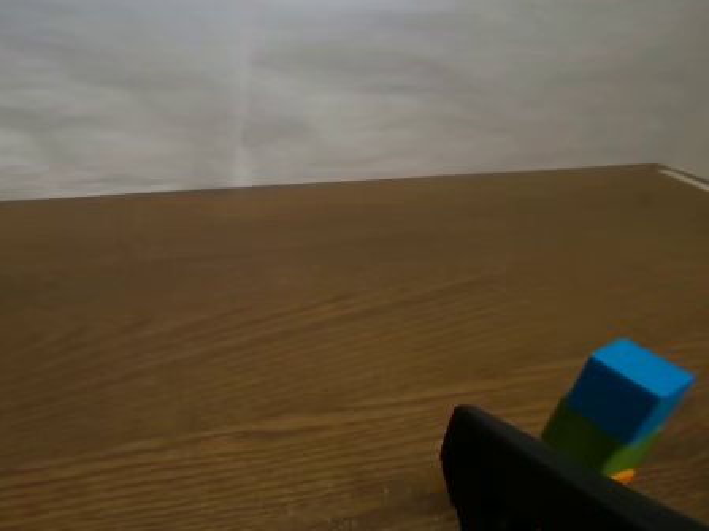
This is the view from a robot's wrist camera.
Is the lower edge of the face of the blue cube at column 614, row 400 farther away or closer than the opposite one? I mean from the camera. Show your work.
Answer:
Normal (right, down, forward): (-0.68, 0.27, -0.68)
Result: farther away
